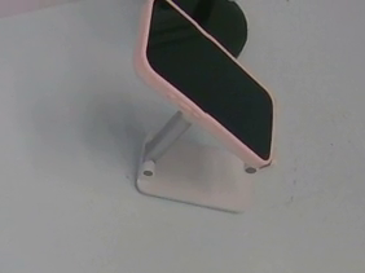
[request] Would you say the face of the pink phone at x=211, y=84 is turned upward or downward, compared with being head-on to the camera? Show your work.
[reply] Normal (right, down, forward): x=0.73, y=-0.39, z=-0.56
Result: upward
